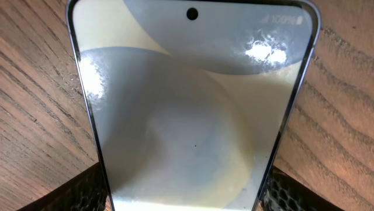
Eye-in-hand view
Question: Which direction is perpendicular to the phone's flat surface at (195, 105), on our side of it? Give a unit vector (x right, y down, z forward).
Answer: [-0.05, 0.44, -0.90]

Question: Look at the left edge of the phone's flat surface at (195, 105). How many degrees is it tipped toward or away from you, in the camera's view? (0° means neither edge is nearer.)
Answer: 1° away from me.

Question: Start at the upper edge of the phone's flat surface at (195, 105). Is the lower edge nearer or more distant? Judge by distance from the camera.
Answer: More distant.

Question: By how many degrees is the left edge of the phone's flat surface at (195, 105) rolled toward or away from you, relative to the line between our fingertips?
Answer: 2° away from me.

